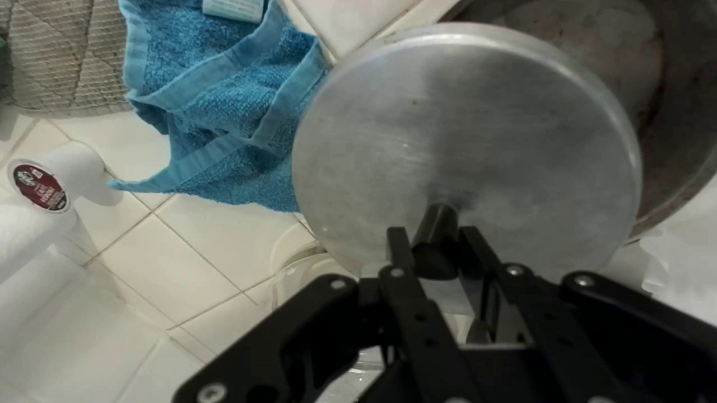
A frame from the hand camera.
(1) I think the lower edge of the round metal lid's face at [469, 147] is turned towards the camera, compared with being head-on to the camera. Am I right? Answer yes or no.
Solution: no
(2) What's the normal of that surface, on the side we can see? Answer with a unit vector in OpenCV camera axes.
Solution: [-0.30, 0.56, -0.77]
